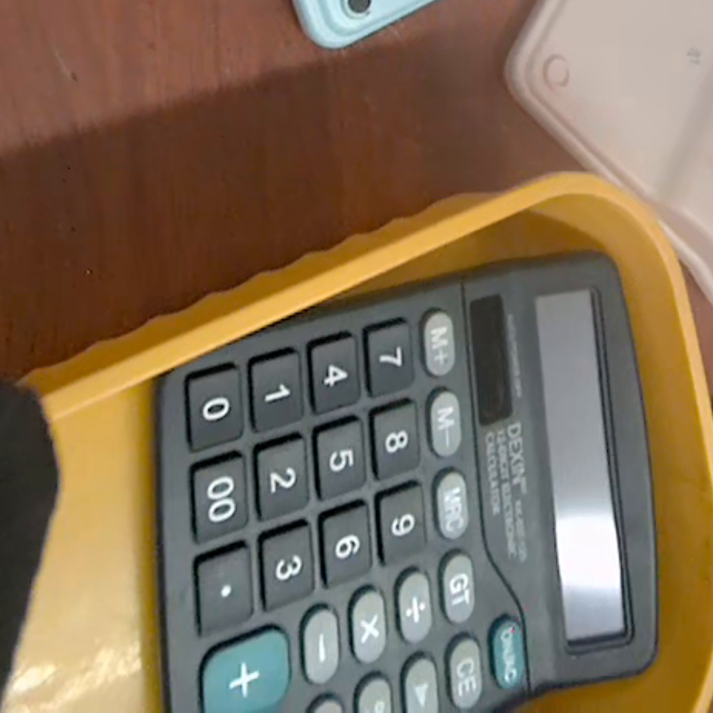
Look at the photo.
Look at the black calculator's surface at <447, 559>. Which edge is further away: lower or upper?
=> Lower
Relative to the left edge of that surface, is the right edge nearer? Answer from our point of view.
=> Nope
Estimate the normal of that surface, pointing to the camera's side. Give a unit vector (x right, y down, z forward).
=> x=0.37, y=0.22, z=-0.90
